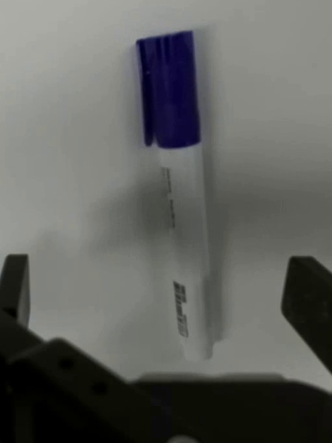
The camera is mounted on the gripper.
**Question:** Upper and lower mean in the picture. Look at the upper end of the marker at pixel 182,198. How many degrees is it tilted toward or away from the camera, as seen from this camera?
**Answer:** Toward the camera by 26°.

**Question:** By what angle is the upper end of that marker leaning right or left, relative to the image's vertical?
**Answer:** Left by 5°.

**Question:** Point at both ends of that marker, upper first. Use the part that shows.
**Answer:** 166,34 and 197,360

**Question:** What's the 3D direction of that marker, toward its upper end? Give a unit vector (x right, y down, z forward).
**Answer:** (-0.10, -0.89, -0.44)

